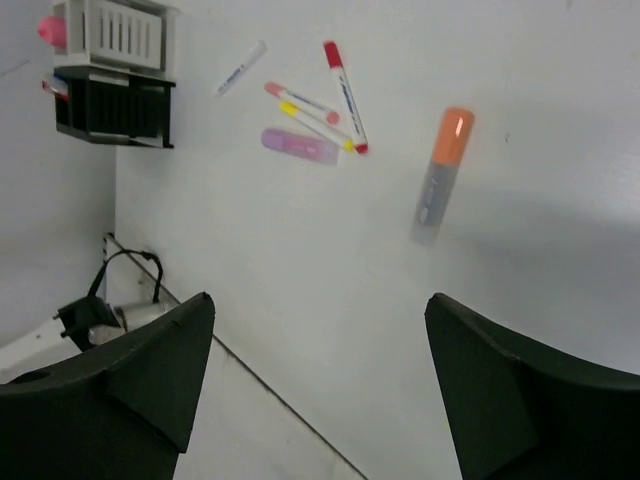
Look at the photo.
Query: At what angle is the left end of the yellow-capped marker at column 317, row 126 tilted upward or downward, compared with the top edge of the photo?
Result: Upward by 30°
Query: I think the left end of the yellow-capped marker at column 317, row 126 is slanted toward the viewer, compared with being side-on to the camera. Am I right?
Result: No
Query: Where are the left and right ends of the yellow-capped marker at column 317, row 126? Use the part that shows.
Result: column 279, row 104 and column 354, row 147
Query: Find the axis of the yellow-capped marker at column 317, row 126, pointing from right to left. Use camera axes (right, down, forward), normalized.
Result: (-0.65, -0.53, 0.54)
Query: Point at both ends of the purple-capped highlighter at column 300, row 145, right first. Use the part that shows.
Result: column 338, row 155 and column 261, row 135
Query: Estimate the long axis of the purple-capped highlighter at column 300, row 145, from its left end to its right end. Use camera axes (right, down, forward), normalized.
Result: (0.74, 0.32, -0.59)
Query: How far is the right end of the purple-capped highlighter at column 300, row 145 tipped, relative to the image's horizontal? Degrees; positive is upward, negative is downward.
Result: -15
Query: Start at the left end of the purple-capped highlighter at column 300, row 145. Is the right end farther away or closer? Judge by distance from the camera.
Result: Closer
